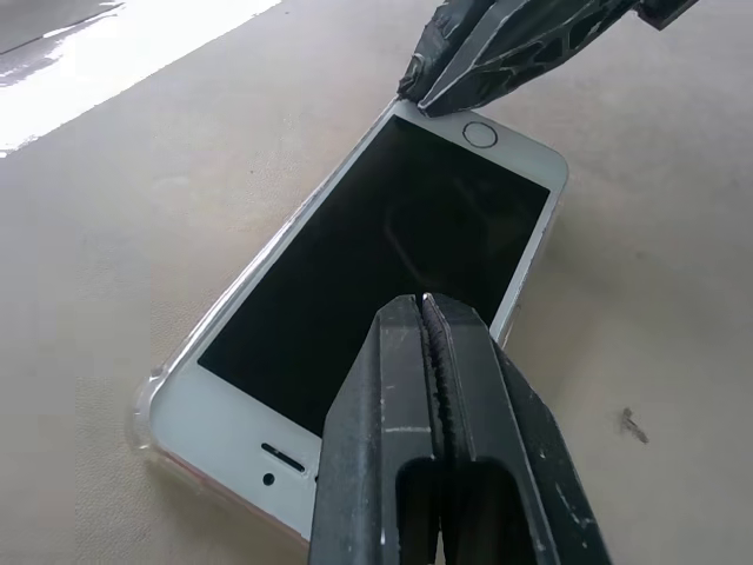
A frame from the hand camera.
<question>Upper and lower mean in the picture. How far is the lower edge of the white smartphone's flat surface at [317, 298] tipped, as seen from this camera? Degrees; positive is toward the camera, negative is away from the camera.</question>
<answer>26</answer>
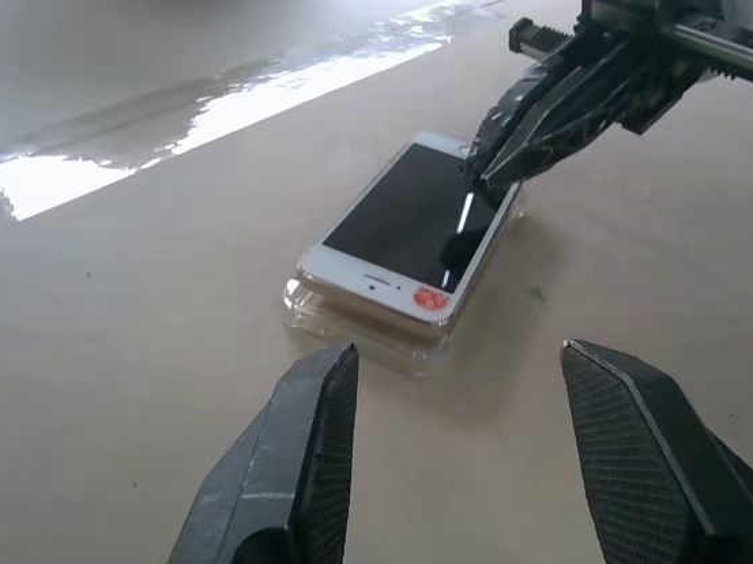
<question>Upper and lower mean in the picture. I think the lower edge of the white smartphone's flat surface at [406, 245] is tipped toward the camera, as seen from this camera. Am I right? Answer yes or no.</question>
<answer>Yes.</answer>
